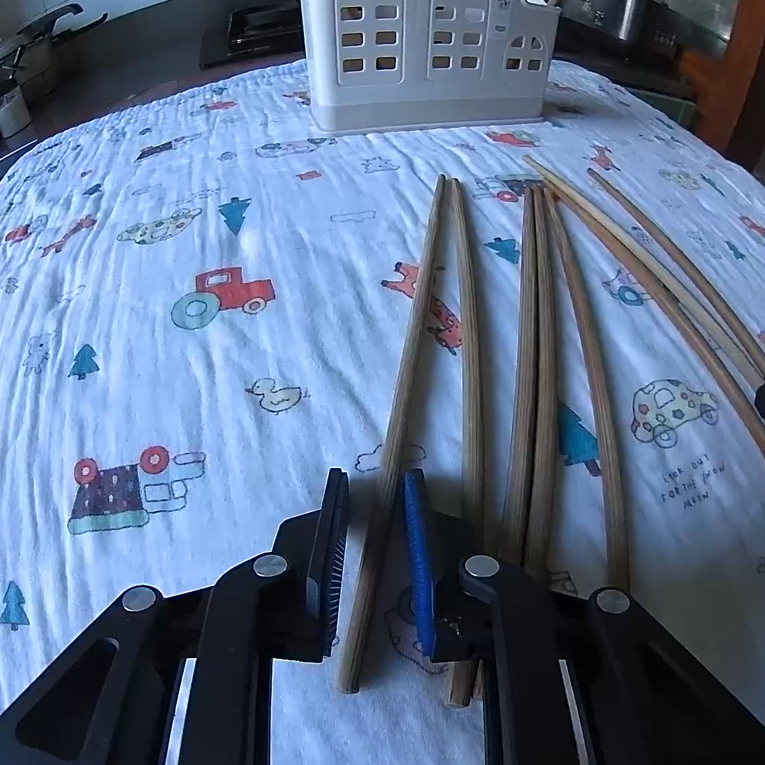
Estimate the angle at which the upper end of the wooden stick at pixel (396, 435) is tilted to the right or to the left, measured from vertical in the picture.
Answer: Right by 11°.
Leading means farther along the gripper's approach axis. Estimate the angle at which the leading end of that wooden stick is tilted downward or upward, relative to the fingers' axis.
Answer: Up by 41°.
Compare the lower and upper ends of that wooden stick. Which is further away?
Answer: Upper.
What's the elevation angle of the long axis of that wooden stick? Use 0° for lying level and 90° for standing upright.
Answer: 1°.
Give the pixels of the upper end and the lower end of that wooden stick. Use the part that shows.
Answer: (441, 175) and (343, 692)
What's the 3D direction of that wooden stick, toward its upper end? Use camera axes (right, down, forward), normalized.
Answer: [0.18, -0.82, 0.54]
